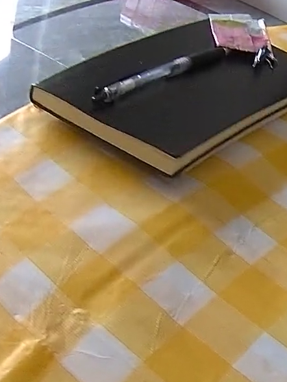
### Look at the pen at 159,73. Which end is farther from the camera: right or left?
right

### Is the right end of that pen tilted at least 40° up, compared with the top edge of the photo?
no

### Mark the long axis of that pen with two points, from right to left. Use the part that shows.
228,51 and 92,100

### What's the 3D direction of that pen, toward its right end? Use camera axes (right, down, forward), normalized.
(0.69, -0.41, 0.59)

